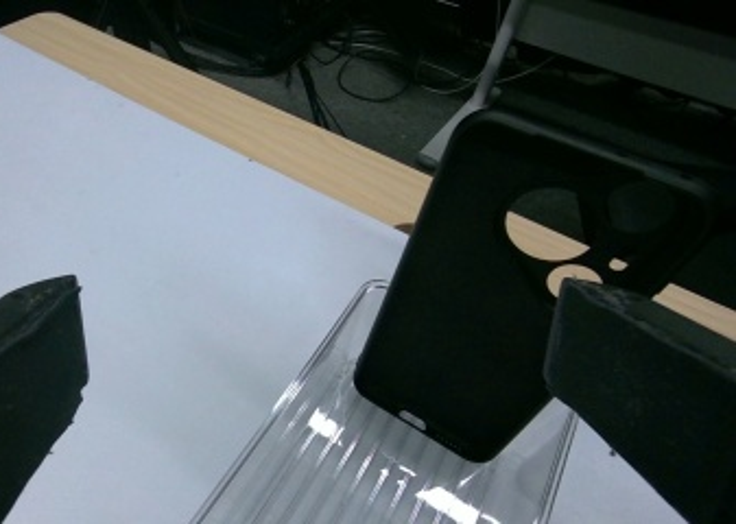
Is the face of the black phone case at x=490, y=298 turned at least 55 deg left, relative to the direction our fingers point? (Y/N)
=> N
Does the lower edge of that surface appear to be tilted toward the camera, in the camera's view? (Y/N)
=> N
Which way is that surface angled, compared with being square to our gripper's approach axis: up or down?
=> down
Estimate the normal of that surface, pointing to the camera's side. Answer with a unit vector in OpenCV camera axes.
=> x=-0.35, y=0.53, z=-0.77
